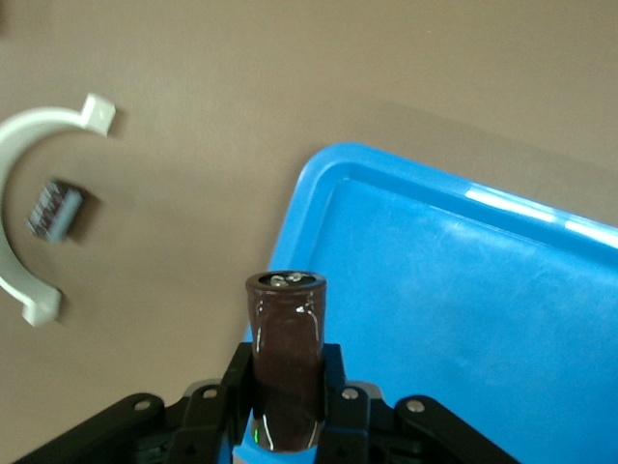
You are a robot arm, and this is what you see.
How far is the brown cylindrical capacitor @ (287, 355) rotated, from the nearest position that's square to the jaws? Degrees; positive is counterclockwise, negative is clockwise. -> -2
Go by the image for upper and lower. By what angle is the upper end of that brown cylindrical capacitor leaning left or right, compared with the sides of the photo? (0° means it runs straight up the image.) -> 0°
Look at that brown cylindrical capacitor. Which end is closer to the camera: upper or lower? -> upper
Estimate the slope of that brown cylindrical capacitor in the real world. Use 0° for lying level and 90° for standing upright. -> 2°
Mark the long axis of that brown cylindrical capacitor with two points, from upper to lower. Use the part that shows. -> (288, 271) and (286, 451)
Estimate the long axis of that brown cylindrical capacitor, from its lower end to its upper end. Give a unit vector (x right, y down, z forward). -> (0.01, -0.99, -0.11)
